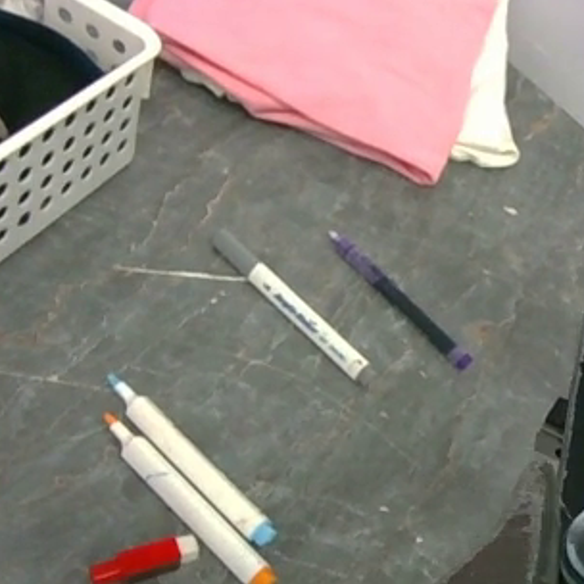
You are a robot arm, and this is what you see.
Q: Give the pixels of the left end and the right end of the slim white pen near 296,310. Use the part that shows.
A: 216,234 and 370,380
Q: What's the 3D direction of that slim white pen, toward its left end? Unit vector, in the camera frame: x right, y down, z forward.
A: x=-0.65, y=-0.65, z=0.39
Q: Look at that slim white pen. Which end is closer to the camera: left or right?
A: The right end
